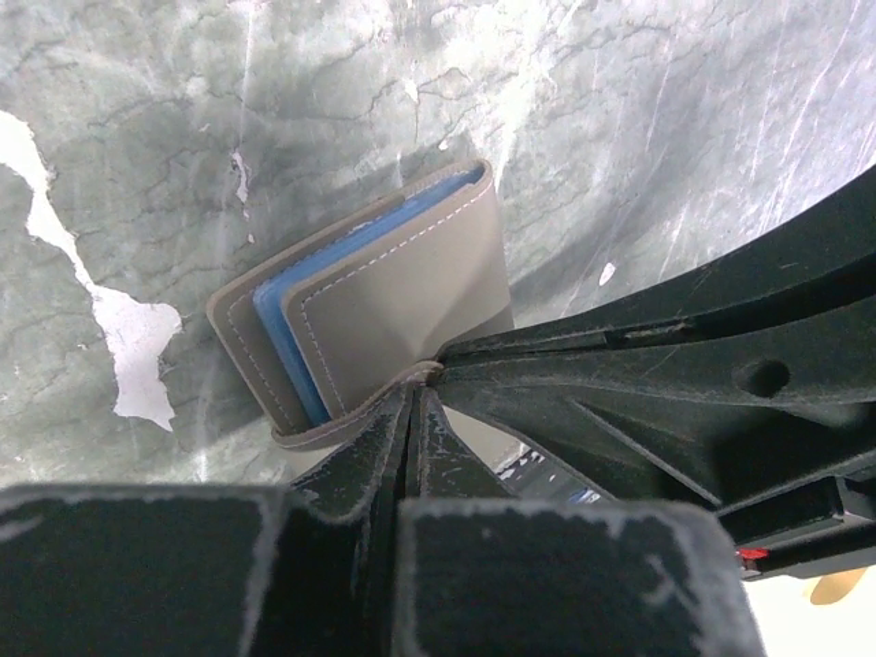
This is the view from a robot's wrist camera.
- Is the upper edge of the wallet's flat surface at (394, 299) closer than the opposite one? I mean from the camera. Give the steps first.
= Normal (right, down, forward): x=0.61, y=0.38, z=-0.70
Result: yes
